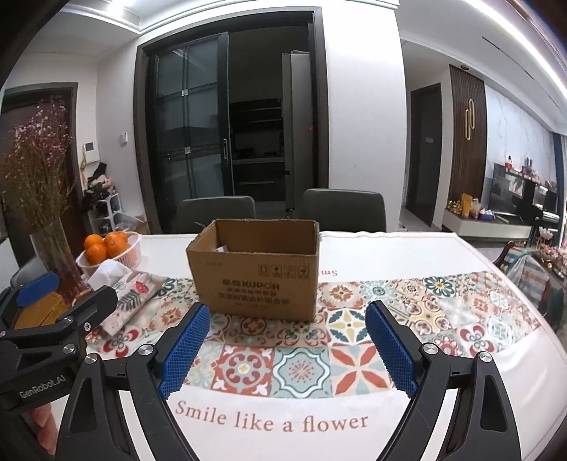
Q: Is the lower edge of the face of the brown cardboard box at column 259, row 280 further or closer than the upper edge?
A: further
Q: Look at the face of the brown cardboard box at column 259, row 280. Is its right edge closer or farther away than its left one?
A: closer
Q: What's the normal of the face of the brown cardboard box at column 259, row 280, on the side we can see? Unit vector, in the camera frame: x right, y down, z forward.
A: (-0.15, 0.42, -0.89)
